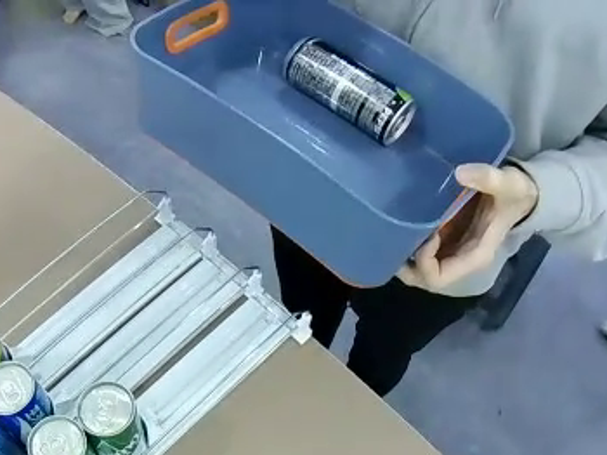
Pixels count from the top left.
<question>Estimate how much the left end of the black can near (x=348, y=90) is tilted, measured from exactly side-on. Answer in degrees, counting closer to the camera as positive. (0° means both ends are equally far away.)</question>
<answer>-19</answer>
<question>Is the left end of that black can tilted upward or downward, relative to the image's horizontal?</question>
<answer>Up.</answer>
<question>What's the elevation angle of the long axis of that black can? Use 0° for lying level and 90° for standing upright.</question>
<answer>1°.</answer>
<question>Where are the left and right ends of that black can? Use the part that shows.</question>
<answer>(x=288, y=54) and (x=407, y=128)</answer>
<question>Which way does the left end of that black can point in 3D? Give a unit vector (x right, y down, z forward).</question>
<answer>(-0.77, -0.58, 0.26)</answer>
